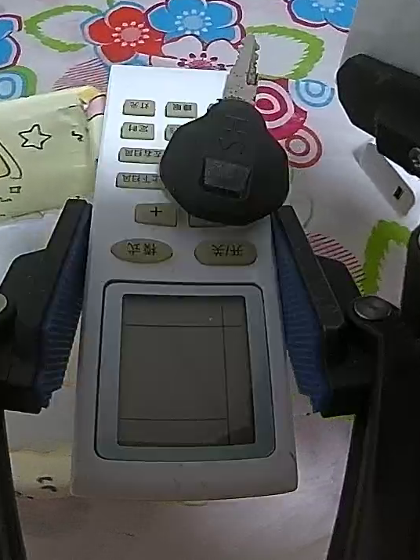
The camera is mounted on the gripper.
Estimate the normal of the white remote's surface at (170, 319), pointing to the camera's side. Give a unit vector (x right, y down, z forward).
(0.10, -0.36, -0.93)
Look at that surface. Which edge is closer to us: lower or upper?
The lower edge
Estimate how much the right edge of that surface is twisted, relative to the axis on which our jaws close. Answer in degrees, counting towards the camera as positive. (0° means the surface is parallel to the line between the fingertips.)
-1
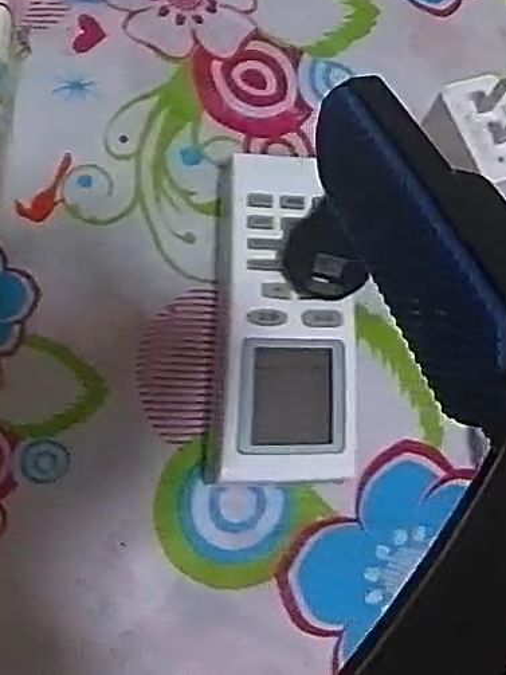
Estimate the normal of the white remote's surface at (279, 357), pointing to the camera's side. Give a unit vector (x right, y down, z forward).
(0.28, -0.31, -0.91)
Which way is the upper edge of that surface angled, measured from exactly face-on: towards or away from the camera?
Away from the camera
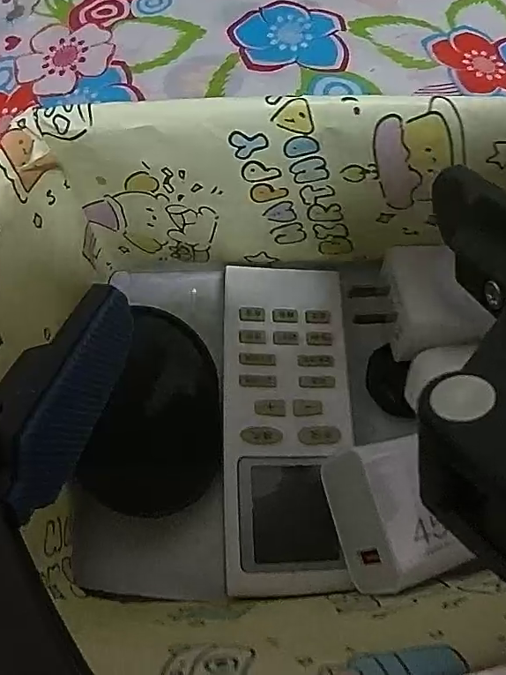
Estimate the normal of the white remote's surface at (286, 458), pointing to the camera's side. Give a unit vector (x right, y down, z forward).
(0.05, -0.36, -0.93)
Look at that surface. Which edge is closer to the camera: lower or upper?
The lower edge
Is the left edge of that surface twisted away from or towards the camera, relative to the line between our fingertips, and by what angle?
Towards the camera by 8°
